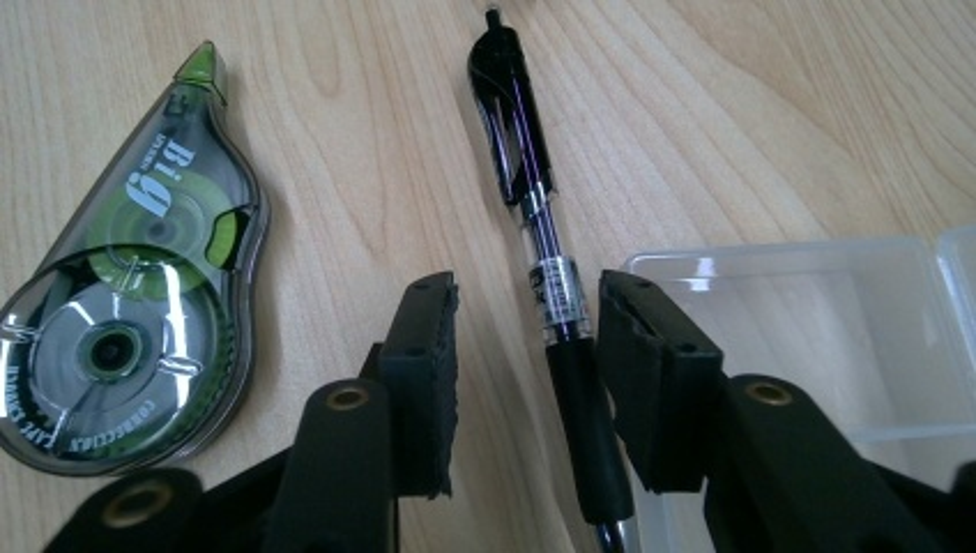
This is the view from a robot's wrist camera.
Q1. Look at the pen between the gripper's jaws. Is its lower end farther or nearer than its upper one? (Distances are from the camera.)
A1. Nearer

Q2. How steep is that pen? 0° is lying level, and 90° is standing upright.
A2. 1°

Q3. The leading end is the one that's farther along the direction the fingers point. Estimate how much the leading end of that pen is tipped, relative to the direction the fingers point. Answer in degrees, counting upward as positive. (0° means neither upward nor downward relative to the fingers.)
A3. 57

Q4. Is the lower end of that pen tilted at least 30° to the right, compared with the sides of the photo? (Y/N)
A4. N

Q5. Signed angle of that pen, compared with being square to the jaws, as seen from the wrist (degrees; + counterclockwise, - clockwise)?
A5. 14

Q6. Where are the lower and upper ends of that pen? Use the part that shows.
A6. [619, 550] and [483, 12]

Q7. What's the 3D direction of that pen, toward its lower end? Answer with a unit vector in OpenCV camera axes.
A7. [0.21, 0.94, -0.26]

